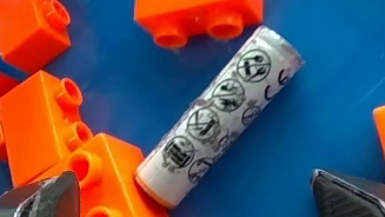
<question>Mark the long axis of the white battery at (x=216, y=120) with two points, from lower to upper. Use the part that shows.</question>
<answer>(x=149, y=194) and (x=287, y=42)</answer>
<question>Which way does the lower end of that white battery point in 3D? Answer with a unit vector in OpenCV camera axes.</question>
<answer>x=-0.66, y=0.75, z=0.06</answer>
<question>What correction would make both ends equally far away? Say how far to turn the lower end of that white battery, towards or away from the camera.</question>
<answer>Turn it towards the camera by 2°</answer>
